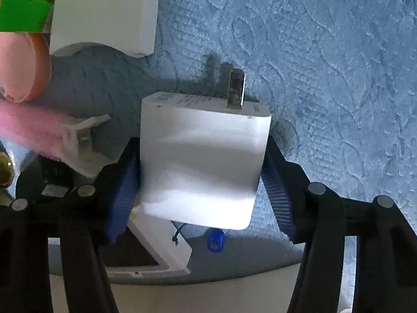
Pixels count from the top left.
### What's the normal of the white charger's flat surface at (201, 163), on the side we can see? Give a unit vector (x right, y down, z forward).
[-0.10, 0.36, -0.93]

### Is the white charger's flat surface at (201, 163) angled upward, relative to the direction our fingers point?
yep

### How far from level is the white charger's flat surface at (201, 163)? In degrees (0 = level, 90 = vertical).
3 deg

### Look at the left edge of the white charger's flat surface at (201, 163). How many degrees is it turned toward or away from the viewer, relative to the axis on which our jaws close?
7 deg away

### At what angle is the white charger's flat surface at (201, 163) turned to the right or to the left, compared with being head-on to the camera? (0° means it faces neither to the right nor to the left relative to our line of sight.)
8 deg left

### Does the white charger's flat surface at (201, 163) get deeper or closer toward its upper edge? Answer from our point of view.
closer

